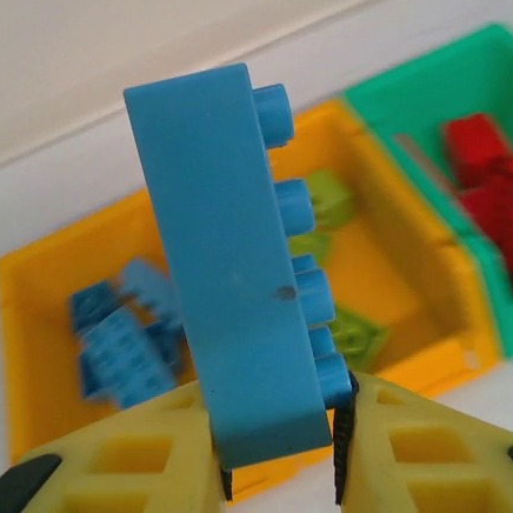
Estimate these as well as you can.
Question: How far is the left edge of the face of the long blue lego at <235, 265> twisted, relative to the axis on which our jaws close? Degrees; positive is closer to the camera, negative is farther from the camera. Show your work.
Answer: Normal (right, down, forward): (0.03, 0.15, -0.99)
Line between the fingertips: (1.00, -0.01, -0.06)
Result: 5

